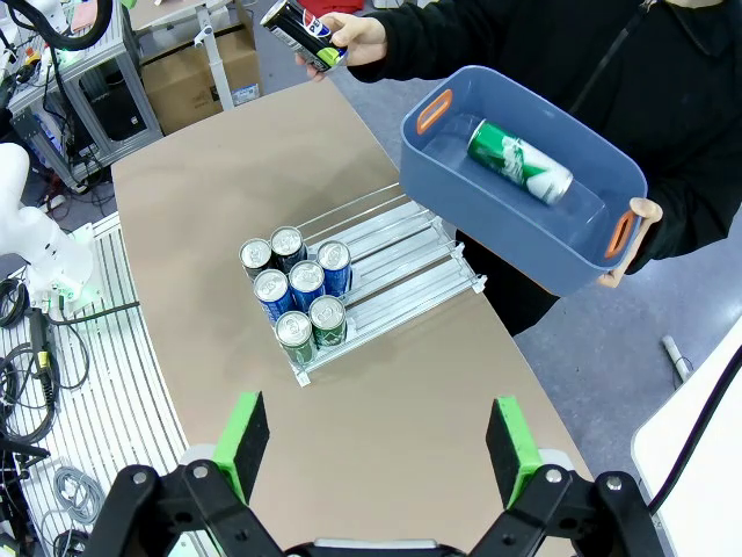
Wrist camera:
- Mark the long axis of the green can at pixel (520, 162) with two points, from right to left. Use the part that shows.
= (565, 193) and (473, 133)
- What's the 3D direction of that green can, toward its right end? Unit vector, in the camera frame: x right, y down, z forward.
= (0.79, 0.57, -0.22)
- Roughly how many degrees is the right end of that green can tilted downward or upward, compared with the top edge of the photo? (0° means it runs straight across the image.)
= Downward by 33°
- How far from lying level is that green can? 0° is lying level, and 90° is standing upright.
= 0°
